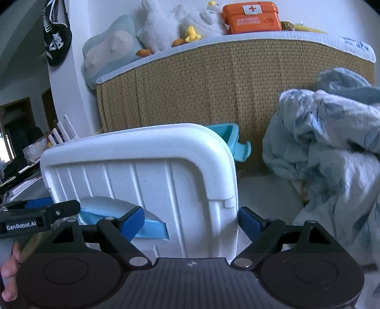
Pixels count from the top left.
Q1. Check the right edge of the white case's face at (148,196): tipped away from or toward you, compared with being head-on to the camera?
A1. toward

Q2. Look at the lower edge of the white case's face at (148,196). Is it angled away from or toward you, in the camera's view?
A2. away

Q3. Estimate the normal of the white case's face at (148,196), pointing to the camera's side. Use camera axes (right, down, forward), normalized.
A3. x=-0.24, y=0.25, z=-0.94

